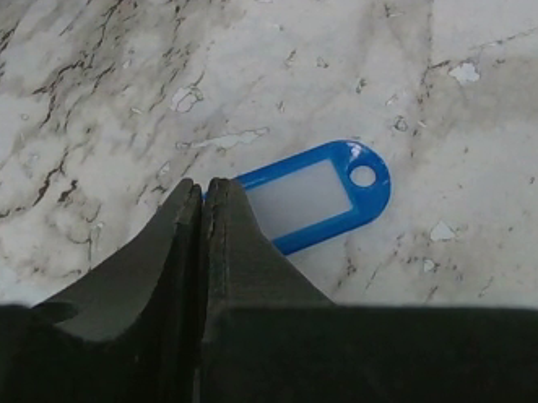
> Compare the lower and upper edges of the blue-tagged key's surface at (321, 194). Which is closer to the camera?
Lower
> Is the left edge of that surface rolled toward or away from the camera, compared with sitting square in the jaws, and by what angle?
7° away
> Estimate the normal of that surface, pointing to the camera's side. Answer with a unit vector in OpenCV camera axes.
x=-0.07, y=-0.37, z=-0.93
